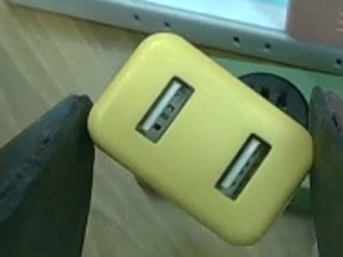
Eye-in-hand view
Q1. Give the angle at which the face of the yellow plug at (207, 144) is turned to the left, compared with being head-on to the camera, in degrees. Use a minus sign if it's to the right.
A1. -5

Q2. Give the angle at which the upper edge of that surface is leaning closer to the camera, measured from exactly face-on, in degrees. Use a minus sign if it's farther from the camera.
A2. -1

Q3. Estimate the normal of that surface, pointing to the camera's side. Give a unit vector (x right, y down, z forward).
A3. [0.04, -0.03, -1.00]

